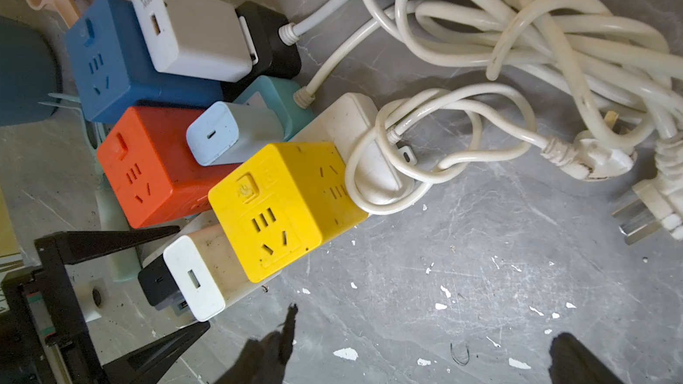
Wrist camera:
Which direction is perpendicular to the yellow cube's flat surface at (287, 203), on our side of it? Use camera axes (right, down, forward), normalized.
[-0.47, 0.16, -0.87]

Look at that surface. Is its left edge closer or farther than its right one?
Farther

